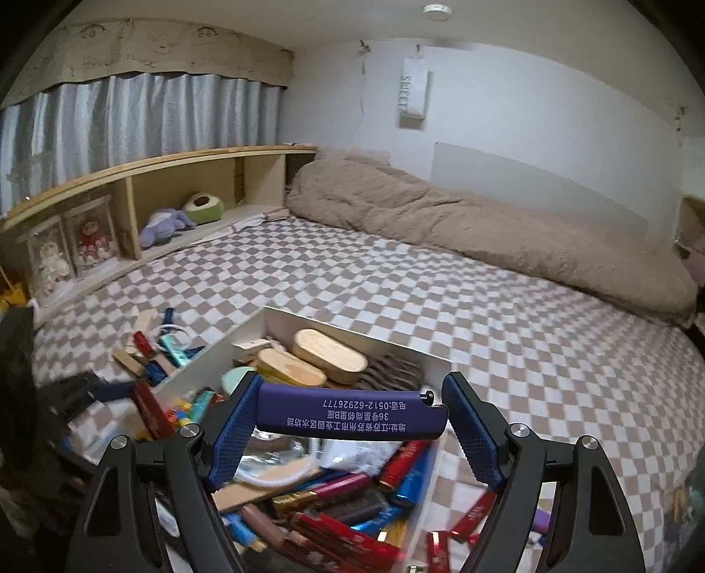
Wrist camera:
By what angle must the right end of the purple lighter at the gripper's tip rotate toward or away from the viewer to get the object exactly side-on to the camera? 0 degrees
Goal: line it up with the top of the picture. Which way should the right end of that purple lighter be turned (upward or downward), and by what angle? Turn it up by 3 degrees
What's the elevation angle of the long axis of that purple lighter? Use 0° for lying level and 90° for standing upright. 1 degree
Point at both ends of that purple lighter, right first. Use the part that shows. (447, 417) and (256, 407)
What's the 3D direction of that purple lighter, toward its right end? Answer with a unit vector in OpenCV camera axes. (1.00, 0.05, -0.03)
